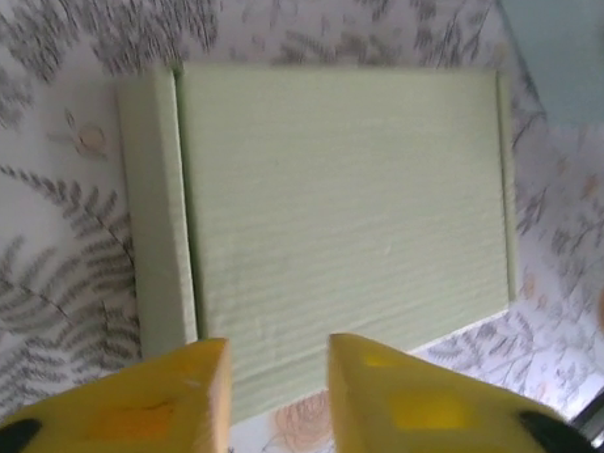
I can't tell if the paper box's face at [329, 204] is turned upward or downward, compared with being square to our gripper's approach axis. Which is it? Up.
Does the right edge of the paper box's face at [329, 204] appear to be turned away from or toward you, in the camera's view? Away.
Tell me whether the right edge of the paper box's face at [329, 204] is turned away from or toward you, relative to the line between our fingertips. Away.
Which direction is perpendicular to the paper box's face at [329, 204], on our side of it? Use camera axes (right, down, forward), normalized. (0.59, 0.08, -0.80)
